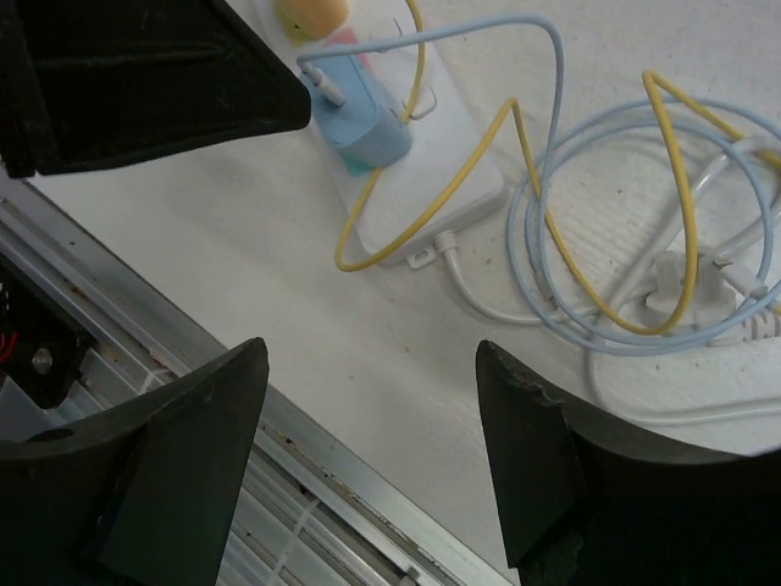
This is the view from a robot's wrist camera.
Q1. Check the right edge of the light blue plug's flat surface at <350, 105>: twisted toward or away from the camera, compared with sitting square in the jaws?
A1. Toward.

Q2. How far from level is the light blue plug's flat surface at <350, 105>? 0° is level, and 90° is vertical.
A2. 8°.

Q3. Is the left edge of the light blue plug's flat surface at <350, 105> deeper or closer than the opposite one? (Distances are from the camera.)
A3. Deeper.

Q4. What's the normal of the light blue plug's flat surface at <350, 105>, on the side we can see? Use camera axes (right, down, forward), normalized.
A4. [-0.25, 0.06, -0.97]

